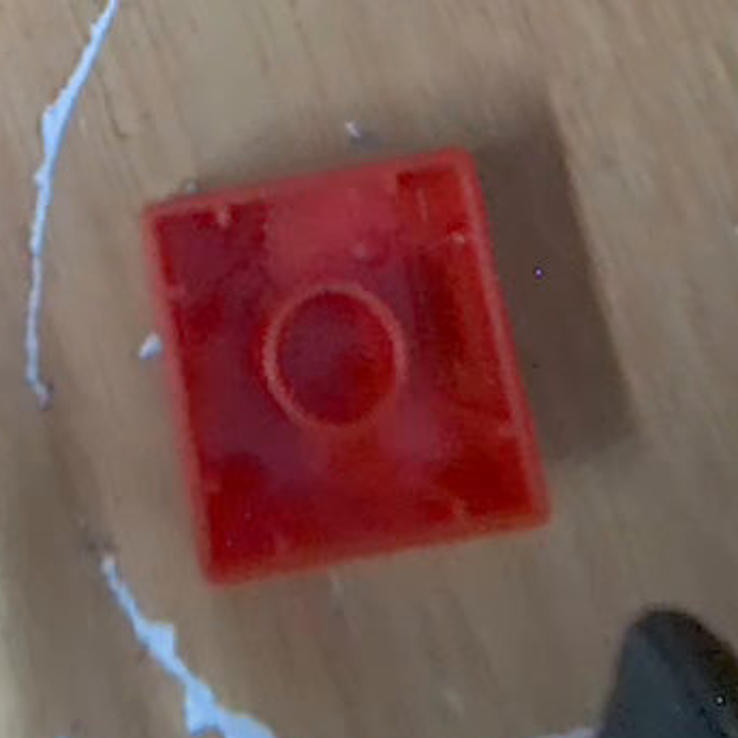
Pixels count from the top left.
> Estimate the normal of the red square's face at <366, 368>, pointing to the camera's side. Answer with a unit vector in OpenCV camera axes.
(0.16, 0.08, -0.98)
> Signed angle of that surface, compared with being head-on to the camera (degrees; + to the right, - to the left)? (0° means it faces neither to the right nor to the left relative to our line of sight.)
9
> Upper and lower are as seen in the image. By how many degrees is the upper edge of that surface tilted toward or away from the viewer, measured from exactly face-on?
4 degrees toward the viewer
